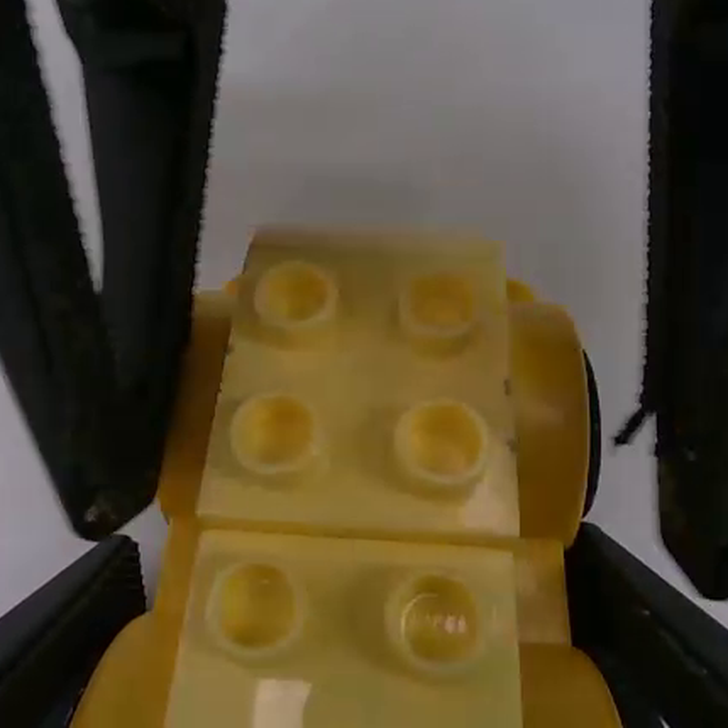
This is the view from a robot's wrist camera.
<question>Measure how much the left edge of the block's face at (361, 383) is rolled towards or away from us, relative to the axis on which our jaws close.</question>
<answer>2 degrees away</answer>
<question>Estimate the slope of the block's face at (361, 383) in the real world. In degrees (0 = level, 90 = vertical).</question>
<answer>2 degrees</answer>
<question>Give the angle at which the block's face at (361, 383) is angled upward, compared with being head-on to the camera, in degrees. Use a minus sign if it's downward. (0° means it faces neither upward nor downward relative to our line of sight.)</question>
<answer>25</answer>
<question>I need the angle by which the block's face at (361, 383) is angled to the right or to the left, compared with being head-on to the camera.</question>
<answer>1 degree left</answer>
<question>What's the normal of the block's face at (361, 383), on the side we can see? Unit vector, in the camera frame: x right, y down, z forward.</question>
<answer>[-0.01, -0.45, -0.89]</answer>
